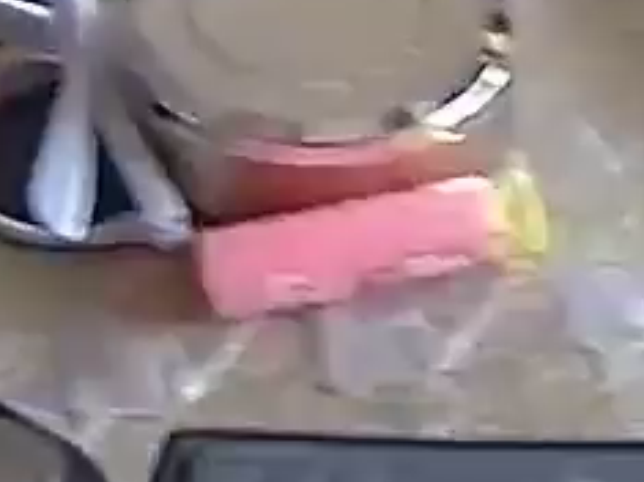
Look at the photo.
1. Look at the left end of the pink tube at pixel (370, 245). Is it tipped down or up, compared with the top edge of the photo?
Down.
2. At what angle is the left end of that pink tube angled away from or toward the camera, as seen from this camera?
8° toward the camera.
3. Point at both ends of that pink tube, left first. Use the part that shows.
(199, 280) and (540, 205)
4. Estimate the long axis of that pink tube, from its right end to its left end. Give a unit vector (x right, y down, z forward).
[-0.97, 0.22, -0.11]
